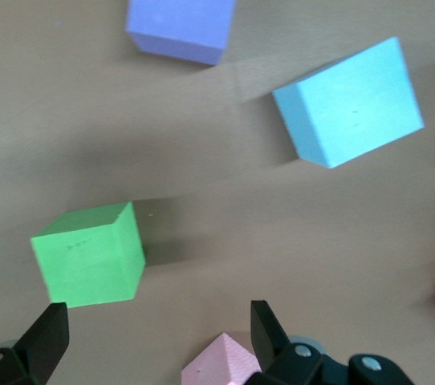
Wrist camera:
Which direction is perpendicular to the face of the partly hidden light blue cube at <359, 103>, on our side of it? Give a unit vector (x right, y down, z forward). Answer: x=0.05, y=0.23, z=-0.97
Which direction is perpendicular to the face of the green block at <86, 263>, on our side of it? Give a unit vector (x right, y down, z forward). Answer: x=0.08, y=0.23, z=-0.97
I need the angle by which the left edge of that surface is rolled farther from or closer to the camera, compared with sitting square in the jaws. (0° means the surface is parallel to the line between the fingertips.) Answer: Farther from the camera by 3 degrees
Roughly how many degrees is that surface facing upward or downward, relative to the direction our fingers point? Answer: Downward by 7 degrees
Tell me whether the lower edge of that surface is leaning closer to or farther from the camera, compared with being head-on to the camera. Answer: Farther from the camera
